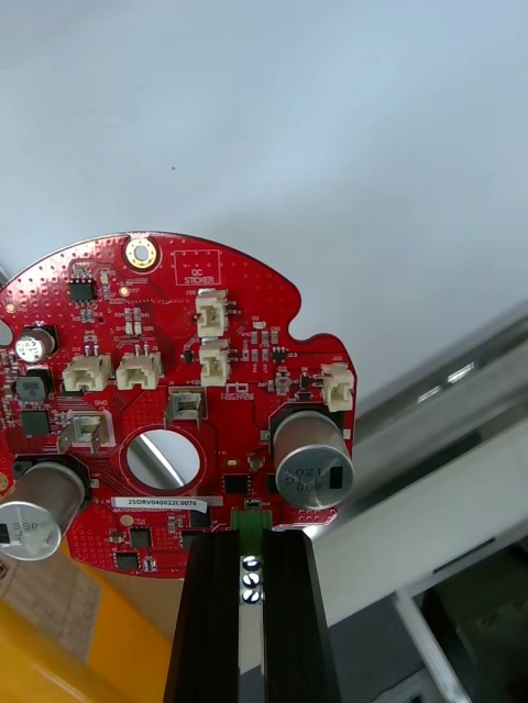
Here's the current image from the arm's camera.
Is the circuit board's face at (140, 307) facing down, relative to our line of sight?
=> Yes.
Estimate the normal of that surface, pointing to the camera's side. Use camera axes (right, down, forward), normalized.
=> [0.04, 0.34, -0.94]
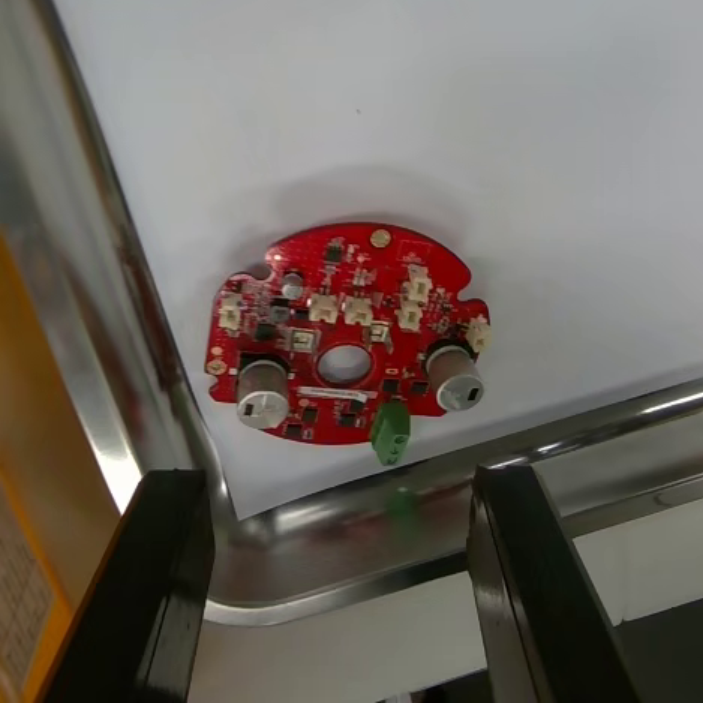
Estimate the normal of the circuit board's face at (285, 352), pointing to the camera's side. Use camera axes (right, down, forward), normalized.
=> [0.15, 0.63, -0.76]
